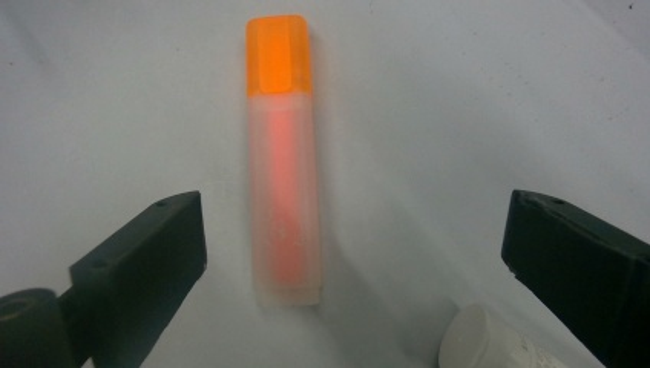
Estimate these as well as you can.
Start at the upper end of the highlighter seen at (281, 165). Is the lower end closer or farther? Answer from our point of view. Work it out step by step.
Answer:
Ends: lower (289, 306); upper (274, 16)
Axis, upper to lower (right, down, forward): (0.07, 0.99, -0.11)
Result: closer
